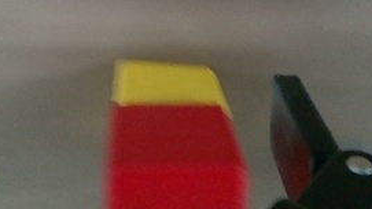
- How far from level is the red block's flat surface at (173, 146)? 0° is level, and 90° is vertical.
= 89 deg
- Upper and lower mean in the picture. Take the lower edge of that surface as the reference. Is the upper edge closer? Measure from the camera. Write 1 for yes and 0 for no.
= 0
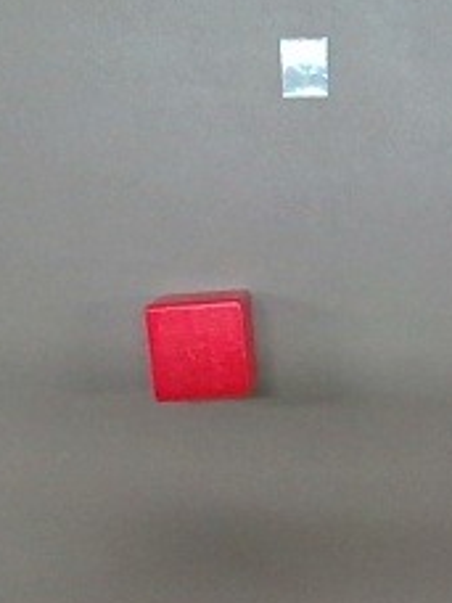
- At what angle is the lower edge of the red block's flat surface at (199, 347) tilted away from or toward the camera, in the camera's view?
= 11 deg away from the camera
